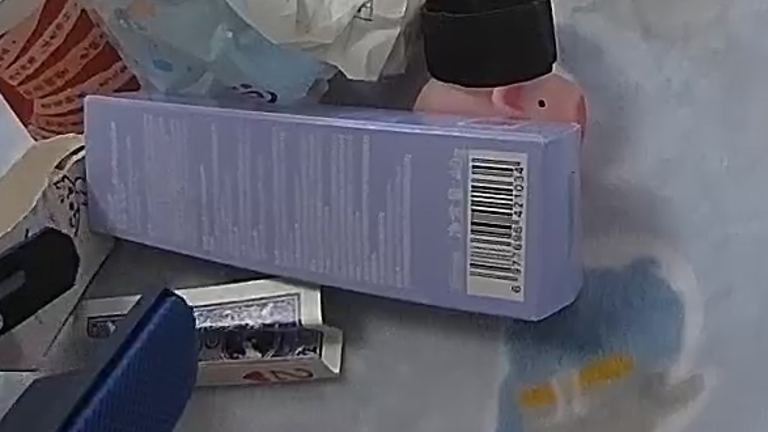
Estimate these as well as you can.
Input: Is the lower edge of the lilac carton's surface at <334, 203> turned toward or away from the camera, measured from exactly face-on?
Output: away
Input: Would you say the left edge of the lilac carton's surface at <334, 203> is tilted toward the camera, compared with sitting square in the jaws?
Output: no
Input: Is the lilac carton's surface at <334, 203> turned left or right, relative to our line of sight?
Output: left
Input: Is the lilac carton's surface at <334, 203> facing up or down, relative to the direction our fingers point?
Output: up
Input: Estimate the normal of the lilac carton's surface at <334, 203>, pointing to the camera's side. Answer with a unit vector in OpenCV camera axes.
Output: [-0.47, 0.20, -0.86]
